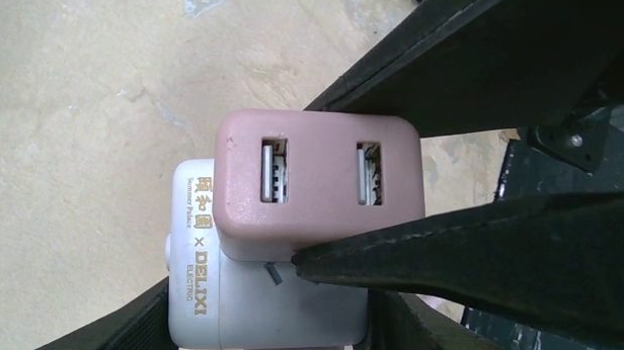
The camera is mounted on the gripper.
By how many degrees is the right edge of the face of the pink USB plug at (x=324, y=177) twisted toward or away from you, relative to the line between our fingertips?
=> away by 5°
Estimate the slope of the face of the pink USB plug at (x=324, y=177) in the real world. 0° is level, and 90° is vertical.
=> 15°
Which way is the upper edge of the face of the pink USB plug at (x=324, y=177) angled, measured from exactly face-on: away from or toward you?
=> away
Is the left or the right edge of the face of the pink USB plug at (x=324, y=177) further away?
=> right
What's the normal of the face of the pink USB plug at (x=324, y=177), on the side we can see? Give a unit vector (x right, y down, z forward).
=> (0.11, -0.27, -0.96)
